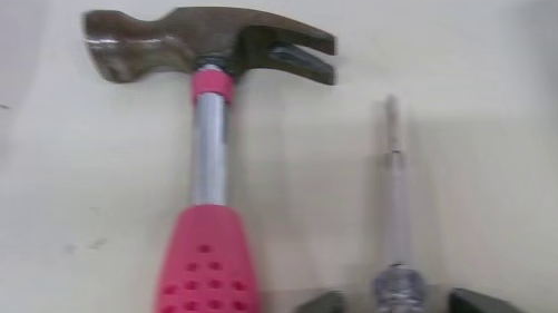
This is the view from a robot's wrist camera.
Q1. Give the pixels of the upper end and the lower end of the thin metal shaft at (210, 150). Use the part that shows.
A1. (212, 93) and (208, 205)

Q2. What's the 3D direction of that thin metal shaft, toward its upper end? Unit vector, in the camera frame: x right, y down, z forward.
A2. x=-0.03, y=-0.78, z=0.62

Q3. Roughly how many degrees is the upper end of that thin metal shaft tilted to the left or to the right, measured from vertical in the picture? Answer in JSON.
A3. {"direction": "right", "degrees": 2}

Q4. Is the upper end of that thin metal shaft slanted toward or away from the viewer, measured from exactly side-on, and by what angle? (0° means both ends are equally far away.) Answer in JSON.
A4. {"direction": "away", "degrees": 39}

